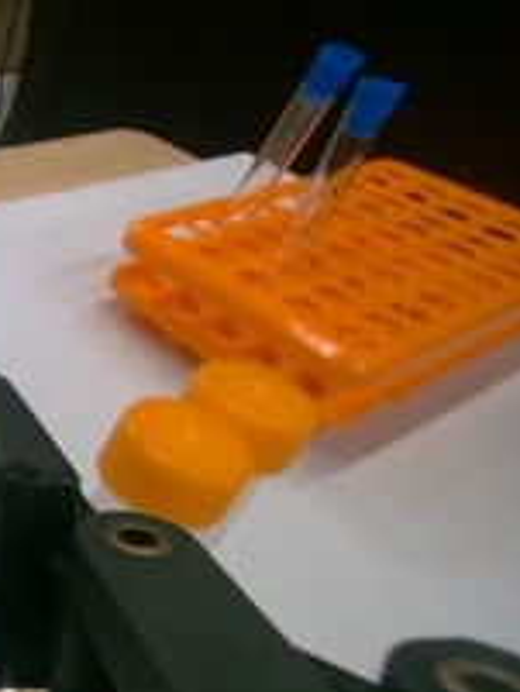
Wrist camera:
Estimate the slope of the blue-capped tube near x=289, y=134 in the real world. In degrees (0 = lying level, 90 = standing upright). 76 degrees
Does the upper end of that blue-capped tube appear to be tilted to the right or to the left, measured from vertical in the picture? right
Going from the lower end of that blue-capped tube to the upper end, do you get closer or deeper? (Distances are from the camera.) closer
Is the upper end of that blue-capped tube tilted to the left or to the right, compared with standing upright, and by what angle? right by 6 degrees
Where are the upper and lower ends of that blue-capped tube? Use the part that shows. x=349, y=46 and x=237, y=212
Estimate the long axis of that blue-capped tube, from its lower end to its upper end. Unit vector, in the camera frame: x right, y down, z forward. (0.46, -0.62, -0.64)
